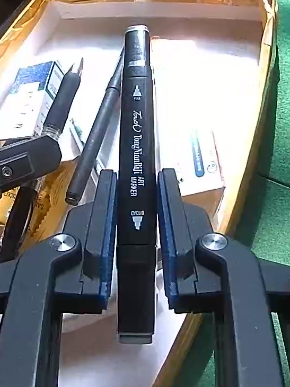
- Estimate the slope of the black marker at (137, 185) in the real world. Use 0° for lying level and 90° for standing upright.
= 0°
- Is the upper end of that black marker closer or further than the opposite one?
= further
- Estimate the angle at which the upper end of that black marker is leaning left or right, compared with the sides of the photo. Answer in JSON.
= {"direction": "right", "degrees": 1}
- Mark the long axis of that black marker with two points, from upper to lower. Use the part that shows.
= (138, 25) and (134, 343)
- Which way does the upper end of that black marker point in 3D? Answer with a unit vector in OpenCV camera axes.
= x=0.00, y=-0.92, z=0.39
